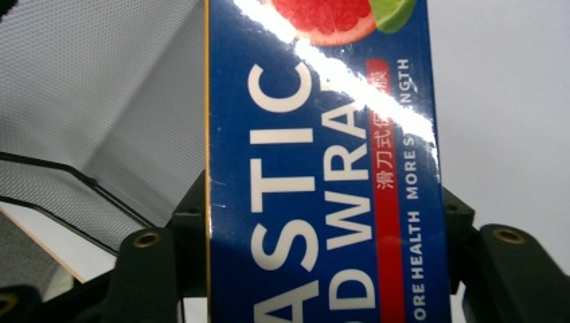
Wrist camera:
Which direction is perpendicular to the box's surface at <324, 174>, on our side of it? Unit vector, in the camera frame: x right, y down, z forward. [-0.03, -0.05, -1.00]
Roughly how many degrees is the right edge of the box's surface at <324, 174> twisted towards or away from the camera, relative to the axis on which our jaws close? 2 deg towards
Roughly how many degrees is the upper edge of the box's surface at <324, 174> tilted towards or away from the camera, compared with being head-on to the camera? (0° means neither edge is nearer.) 1 deg away
